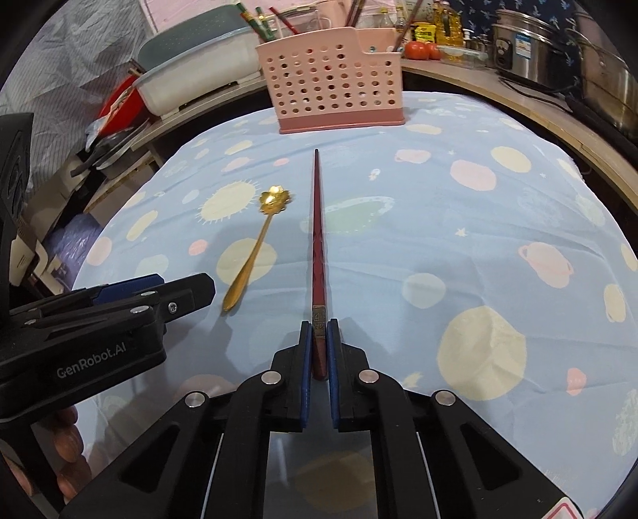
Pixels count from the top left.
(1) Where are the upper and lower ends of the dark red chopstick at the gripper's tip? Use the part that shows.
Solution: column 316, row 149 and column 320, row 380
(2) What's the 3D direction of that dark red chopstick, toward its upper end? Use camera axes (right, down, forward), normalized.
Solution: x=-0.01, y=-0.75, z=0.67
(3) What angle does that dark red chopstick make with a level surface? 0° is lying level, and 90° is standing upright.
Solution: 2 degrees
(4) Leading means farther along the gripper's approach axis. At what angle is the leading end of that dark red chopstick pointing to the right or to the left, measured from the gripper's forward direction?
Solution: 1 degree left
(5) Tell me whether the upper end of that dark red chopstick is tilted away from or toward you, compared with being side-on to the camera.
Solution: away
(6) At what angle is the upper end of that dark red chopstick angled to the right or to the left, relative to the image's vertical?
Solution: 1 degree left
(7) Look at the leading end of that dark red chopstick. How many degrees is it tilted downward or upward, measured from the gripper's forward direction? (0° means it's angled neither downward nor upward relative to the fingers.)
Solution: 36 degrees up
